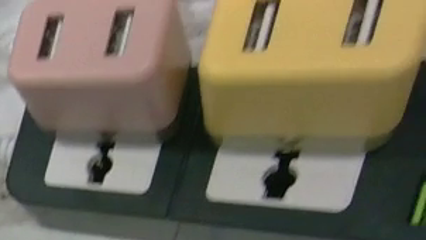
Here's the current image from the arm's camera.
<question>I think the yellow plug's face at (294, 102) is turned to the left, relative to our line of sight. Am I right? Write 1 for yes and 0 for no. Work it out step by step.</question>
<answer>Normal (right, down, forward): x=-0.16, y=0.89, z=-0.43
Result: 1</answer>
